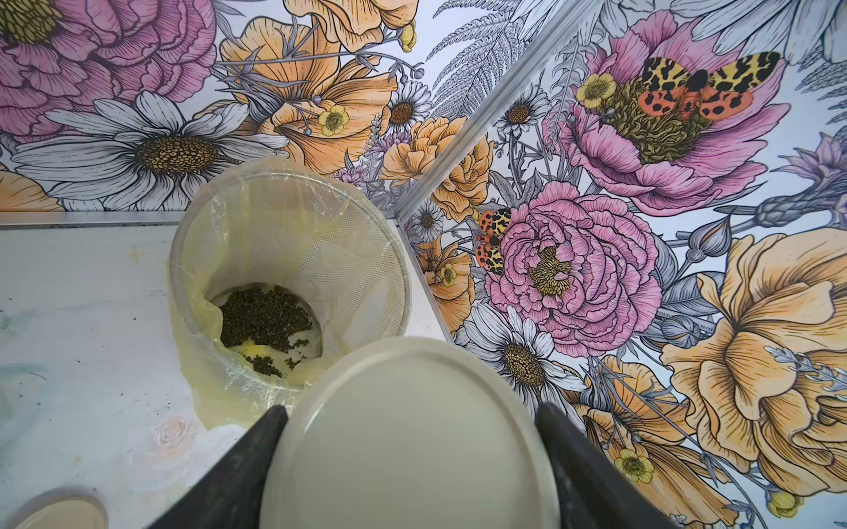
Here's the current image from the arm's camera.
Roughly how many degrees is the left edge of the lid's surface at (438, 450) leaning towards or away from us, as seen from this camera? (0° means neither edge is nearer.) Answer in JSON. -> {"direction": "towards", "degrees": 10}
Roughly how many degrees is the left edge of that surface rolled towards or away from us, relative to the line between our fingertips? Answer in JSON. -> {"direction": "towards", "degrees": 6}
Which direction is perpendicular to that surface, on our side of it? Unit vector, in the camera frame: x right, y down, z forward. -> x=0.13, y=-0.43, z=-0.89
